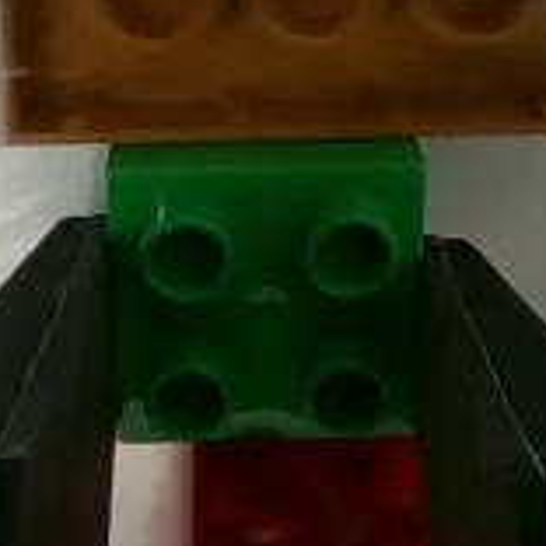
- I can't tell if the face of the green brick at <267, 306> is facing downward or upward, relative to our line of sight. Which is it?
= down
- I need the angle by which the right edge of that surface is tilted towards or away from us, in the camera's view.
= towards by 1 degree
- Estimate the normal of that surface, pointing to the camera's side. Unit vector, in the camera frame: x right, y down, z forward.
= x=-0.01, y=0.32, z=-0.95
